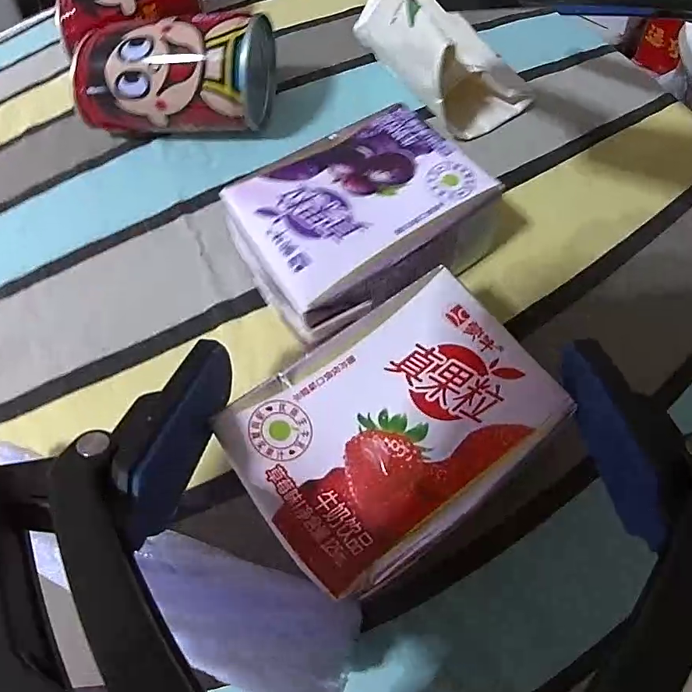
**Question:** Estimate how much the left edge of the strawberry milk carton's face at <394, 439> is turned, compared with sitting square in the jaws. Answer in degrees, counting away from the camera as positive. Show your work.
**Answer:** Normal (right, down, forward): x=-0.11, y=-0.38, z=-0.92
Line between the fingertips: x=1.00, y=0.02, z=-0.09
Result: 2

